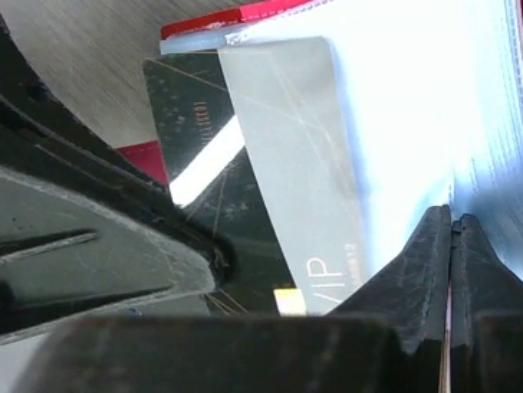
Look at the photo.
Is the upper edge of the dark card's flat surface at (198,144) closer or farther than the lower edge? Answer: closer
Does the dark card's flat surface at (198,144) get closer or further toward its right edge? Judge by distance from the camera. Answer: closer
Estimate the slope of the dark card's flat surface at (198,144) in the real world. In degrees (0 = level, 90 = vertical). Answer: 29 degrees
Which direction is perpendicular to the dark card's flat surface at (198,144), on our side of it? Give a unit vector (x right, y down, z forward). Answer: [-0.39, 0.45, -0.80]
